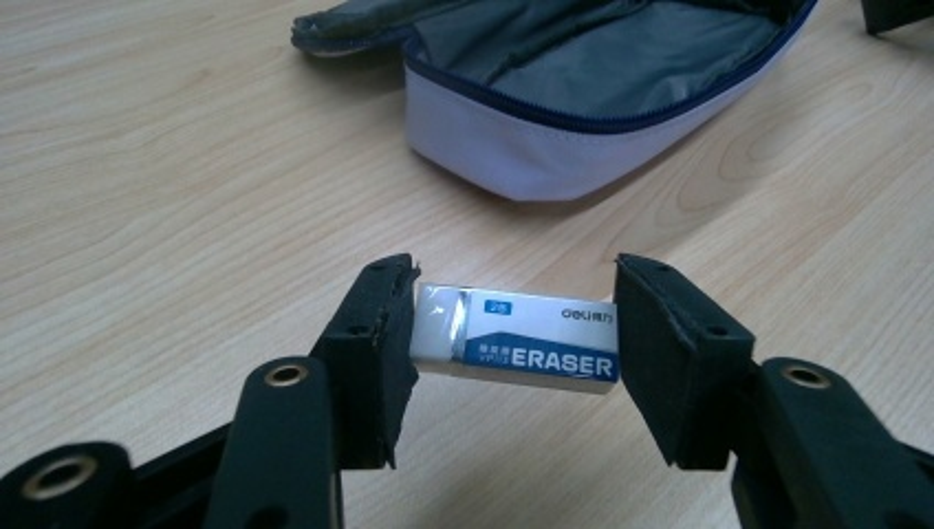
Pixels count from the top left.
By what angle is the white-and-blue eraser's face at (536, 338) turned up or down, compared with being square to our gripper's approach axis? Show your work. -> Normal (right, down, forward): x=0.01, y=-0.42, z=-0.91
Fingers: x=0.00, y=-0.30, z=0.95
Result: 42 degrees up.
